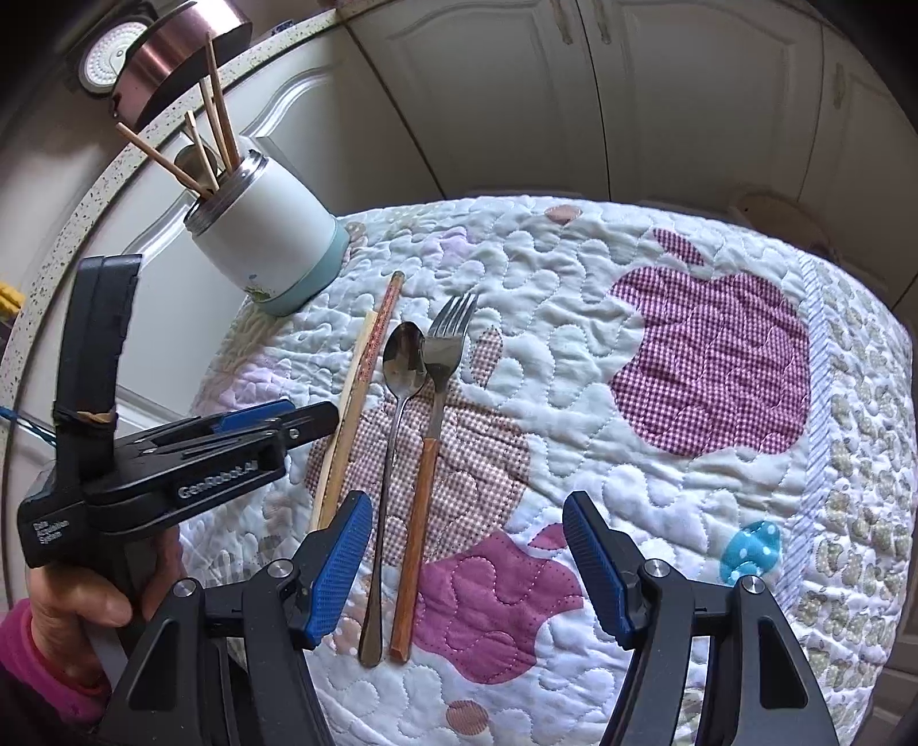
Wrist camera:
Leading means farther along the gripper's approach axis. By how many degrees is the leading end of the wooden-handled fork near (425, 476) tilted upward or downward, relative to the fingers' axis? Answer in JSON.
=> {"direction": "up", "degrees": 58}
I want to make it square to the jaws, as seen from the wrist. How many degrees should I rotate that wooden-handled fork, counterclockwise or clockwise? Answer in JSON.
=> {"turn": "CCW", "degrees": 9}
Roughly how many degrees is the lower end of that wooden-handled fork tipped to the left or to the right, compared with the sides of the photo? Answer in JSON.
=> {"direction": "left", "degrees": 9}
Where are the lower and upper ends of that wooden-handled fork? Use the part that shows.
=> (399, 661) and (455, 290)
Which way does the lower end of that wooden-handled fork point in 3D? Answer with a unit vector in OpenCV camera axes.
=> x=-0.13, y=0.91, z=-0.38
